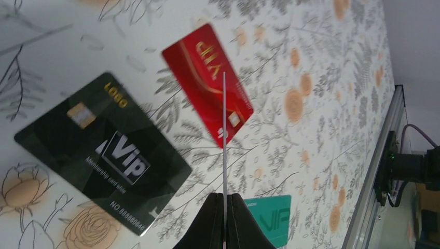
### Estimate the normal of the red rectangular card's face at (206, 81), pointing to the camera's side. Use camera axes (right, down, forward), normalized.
[0.66, -0.01, -0.75]

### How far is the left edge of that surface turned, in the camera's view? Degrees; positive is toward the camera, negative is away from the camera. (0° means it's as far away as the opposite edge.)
39

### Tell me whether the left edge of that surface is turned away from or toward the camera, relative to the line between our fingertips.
Toward the camera.

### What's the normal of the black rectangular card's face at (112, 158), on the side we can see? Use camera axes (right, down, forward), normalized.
[0.67, 0.00, -0.74]

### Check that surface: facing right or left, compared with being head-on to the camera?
Right.

